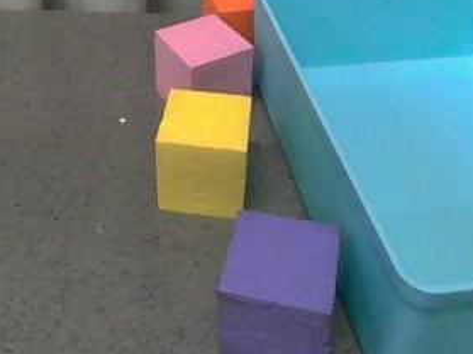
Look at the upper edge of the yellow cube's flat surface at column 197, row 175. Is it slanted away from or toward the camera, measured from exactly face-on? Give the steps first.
Normal (right, down, forward): [-0.12, 0.69, -0.71]
Result: toward

